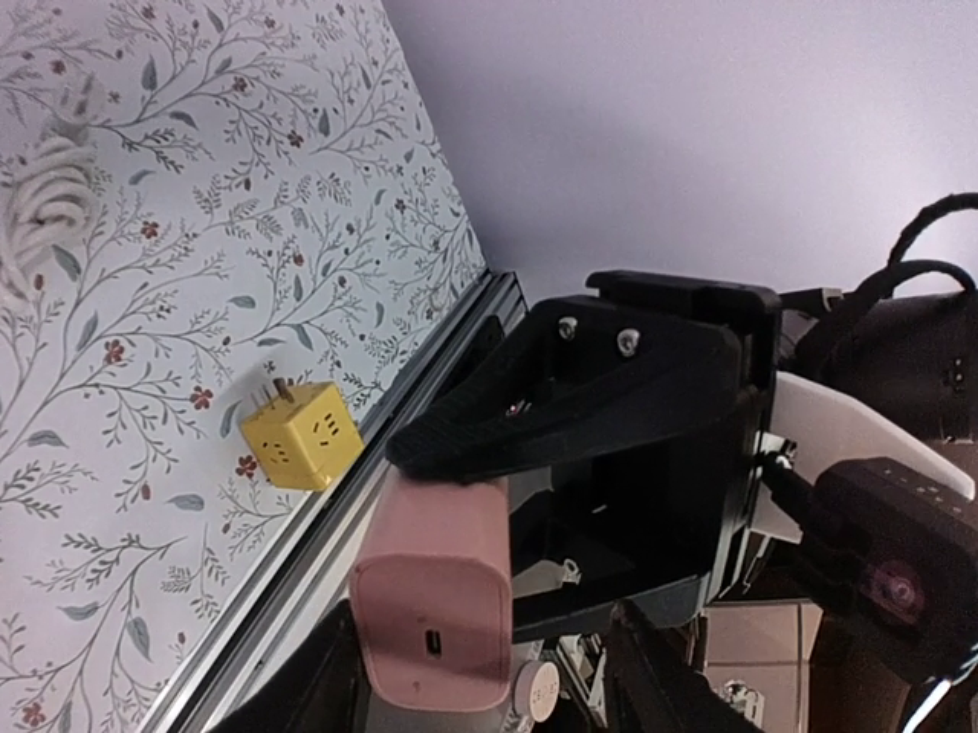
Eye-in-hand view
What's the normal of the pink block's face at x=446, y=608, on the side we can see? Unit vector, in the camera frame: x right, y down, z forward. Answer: (-0.01, 0.28, -0.96)
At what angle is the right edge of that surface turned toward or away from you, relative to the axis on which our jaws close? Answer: toward by 1 degree
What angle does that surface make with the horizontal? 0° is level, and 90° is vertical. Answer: 66 degrees
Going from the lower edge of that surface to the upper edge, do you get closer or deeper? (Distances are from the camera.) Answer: closer
